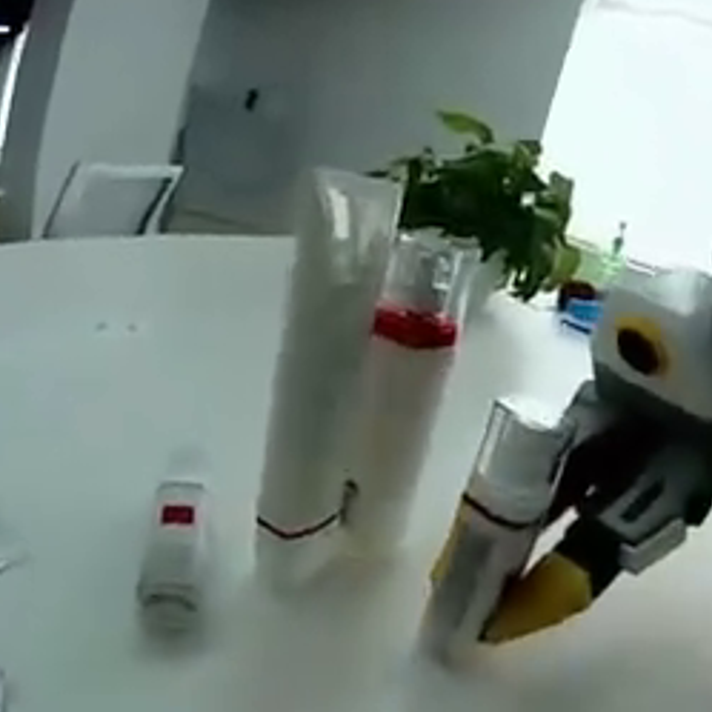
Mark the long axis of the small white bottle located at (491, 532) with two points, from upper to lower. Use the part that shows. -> (541, 407) and (440, 658)
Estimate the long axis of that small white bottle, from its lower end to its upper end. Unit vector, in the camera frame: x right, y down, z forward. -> [0.23, -0.93, -0.30]
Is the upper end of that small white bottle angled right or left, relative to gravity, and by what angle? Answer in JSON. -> {"direction": "right", "degrees": 1}
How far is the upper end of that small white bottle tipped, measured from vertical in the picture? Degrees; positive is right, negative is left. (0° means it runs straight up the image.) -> 22
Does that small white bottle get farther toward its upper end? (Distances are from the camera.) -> Nope.
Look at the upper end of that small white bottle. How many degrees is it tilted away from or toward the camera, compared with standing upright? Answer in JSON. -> {"direction": "none", "degrees": 0}
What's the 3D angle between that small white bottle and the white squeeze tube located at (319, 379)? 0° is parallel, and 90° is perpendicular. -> 4°.
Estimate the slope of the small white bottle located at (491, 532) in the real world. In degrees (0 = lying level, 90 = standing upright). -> 89°.
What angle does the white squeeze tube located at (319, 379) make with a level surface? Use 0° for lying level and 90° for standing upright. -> 88°.
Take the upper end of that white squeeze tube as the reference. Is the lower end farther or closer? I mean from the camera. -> Farther.
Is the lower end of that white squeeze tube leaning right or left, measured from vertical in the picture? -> Left.
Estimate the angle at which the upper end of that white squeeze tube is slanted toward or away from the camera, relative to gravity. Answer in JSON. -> {"direction": "away", "degrees": 1}
